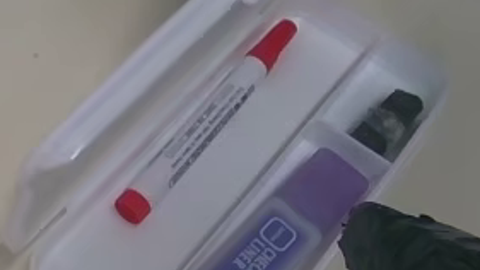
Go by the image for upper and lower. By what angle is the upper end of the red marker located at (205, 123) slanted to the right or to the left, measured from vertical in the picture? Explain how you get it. Ends: upper (290, 20); lower (125, 219)
Result: right by 40°
